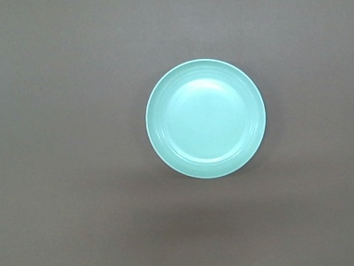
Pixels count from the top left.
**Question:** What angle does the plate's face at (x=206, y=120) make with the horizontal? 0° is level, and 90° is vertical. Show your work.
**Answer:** Normal (right, down, forward): x=-0.10, y=0.11, z=-0.99
Up: x=-0.10, y=0.13, z=-0.99
Result: 1 degree

